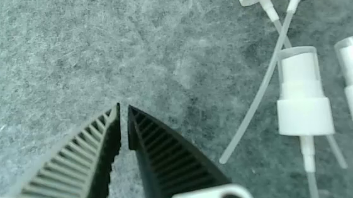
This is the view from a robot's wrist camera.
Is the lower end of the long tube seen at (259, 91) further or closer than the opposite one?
Closer
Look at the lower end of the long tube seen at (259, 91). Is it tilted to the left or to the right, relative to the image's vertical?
Left
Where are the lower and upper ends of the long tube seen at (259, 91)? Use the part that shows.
(226, 166) and (295, 12)
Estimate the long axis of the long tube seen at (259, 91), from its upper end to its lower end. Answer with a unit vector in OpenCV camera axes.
x=-0.45, y=0.88, z=-0.15
